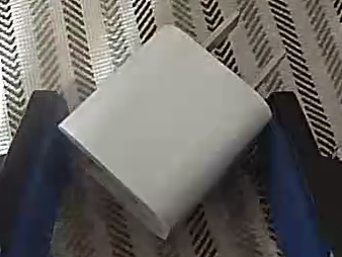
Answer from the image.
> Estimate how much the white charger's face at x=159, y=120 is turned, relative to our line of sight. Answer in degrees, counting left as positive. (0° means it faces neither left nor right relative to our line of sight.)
-3
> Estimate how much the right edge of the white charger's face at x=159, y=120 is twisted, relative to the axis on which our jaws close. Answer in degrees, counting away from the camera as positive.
3
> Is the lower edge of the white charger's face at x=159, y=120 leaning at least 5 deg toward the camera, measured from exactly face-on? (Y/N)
Y
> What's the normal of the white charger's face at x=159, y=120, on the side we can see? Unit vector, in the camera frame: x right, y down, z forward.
(0.07, -0.24, -0.97)
